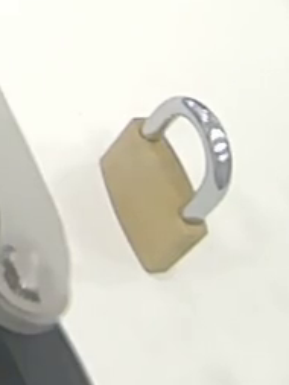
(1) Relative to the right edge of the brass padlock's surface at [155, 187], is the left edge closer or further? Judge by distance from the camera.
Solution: further
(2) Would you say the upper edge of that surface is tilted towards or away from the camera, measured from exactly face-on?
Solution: towards the camera
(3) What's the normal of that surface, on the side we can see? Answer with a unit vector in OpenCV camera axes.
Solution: x=-0.77, y=0.14, z=-0.62
